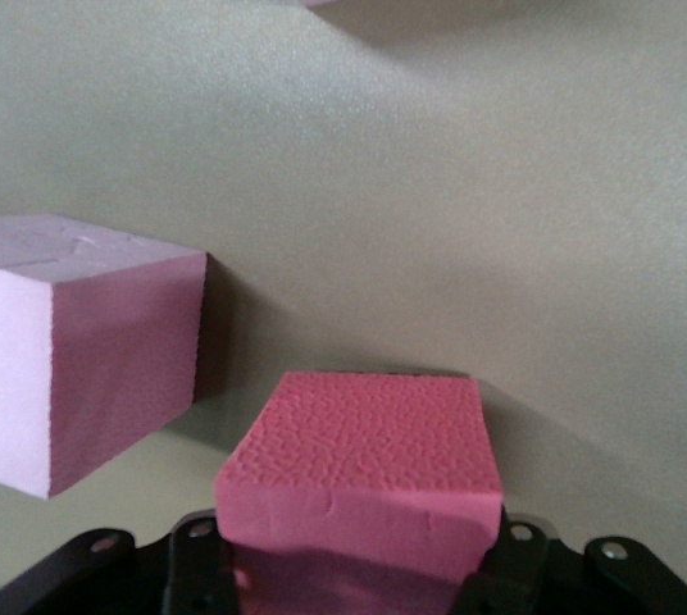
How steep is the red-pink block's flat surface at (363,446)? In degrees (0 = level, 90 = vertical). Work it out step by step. Normal (right, down, forward): (0.00, -0.96, -0.29)
Up: (-0.32, 0.23, -0.92)
Result: 87 deg.
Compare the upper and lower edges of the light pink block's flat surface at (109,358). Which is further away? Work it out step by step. Normal (right, down, forward): (0.93, 0.25, -0.29)
Result: Lower.
